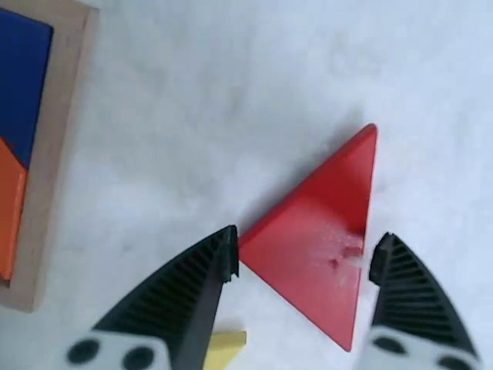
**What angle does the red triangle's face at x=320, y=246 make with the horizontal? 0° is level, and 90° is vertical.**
1 degree

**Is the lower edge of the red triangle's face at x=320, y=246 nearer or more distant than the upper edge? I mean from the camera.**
more distant

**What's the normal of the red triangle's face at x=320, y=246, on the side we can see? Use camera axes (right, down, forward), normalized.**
x=-0.03, y=0.33, z=-0.94

